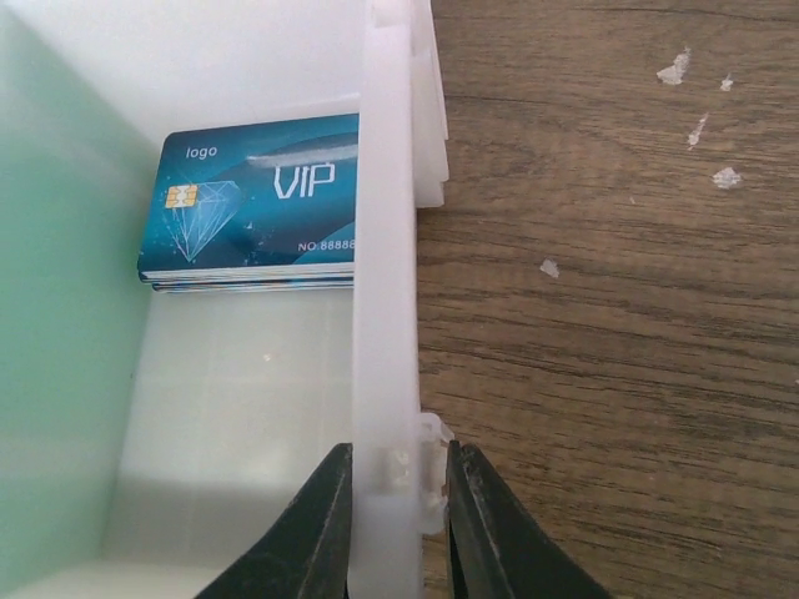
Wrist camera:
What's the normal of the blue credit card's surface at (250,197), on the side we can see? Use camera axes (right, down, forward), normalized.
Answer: (-0.19, -0.26, -0.94)
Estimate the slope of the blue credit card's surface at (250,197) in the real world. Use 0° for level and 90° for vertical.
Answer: 3 degrees
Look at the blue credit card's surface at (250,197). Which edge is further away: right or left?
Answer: left
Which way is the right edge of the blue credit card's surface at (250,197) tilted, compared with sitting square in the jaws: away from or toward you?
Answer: toward
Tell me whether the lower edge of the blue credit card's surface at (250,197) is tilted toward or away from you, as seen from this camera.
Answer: toward
